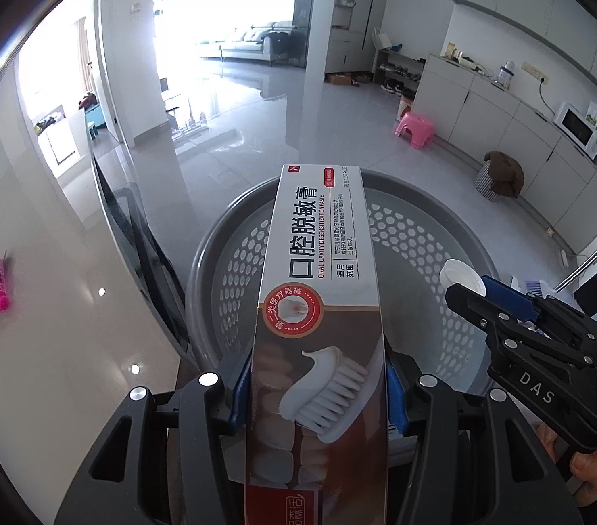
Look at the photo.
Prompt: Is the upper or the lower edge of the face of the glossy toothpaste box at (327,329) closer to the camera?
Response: The lower edge.

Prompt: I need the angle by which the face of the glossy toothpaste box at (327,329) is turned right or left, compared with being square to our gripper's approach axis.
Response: Right by 1°.

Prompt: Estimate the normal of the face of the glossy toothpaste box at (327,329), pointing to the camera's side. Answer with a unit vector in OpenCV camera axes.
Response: (-0.04, -0.52, -0.85)

